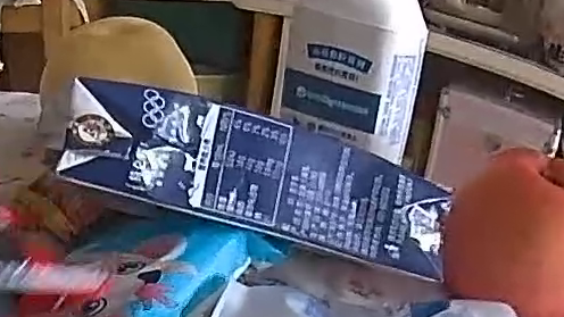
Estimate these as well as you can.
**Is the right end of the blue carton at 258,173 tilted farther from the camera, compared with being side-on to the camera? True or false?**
true

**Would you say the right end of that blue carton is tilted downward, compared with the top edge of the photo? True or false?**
true

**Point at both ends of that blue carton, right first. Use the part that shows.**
451,244 and 58,125

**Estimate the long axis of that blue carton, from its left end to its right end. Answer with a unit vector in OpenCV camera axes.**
[0.90, 0.28, 0.34]

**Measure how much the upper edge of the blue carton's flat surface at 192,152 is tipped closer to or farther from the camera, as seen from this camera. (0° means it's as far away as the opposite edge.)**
farther by 11 deg

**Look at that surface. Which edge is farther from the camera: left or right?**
right

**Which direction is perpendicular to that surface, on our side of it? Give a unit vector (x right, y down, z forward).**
[0.34, -0.18, -0.92]

